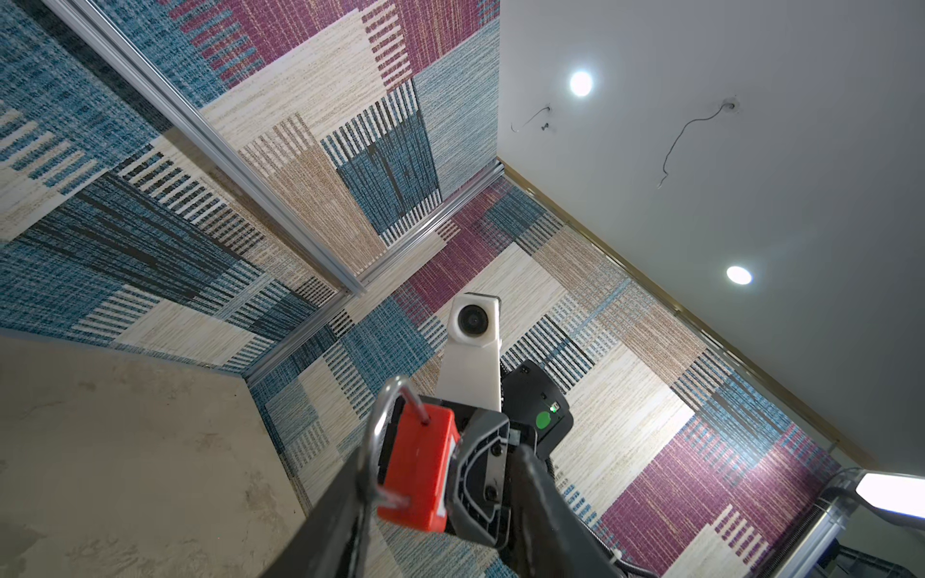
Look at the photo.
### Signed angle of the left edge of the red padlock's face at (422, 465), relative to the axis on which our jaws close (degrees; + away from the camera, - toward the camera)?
3

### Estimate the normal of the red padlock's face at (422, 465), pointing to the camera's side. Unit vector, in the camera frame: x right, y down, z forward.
x=0.00, y=-0.55, z=-0.83

